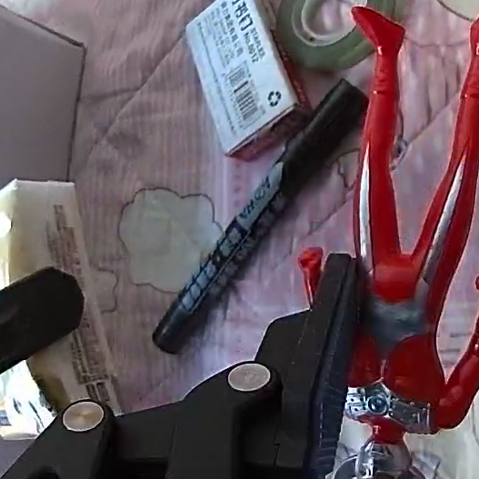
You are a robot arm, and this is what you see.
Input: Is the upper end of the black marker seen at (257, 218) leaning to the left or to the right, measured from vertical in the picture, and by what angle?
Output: 38° right.
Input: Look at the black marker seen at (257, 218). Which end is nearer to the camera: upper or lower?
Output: Upper.
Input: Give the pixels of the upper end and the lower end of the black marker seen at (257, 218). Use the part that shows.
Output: (359, 89) and (159, 347)
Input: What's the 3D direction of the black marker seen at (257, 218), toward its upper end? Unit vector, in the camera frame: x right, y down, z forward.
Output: [0.58, -0.74, -0.35]
